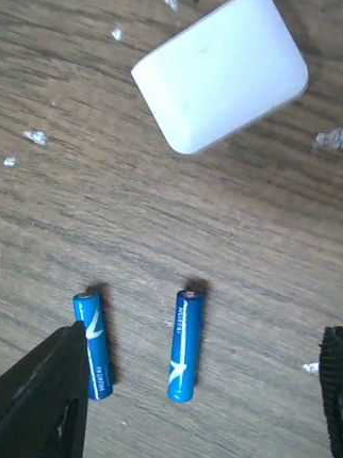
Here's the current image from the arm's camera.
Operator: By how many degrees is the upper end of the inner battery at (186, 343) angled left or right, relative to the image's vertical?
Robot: Right by 7°.
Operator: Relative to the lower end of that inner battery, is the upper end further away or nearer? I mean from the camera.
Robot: Nearer.
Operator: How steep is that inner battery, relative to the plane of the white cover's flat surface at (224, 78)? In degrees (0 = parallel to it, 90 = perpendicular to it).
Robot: 4°.
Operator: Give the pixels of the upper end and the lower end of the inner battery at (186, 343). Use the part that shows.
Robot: (192, 289) and (179, 402)
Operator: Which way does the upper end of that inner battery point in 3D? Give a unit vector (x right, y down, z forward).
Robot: (0.10, -0.97, -0.24)
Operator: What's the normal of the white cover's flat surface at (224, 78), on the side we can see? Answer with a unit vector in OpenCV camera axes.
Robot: (-0.26, 0.27, -0.93)
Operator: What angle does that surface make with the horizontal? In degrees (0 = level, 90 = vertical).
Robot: 5°.
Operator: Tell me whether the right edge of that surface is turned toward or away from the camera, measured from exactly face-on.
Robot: Toward.
